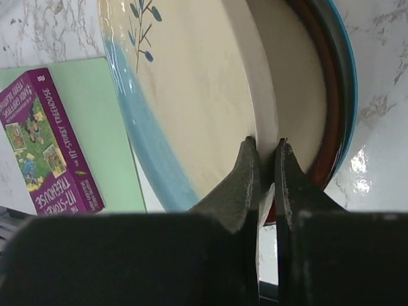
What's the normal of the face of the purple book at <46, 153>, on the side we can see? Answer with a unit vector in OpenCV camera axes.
[-0.65, 0.35, -0.68]
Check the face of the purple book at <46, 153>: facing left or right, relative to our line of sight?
left
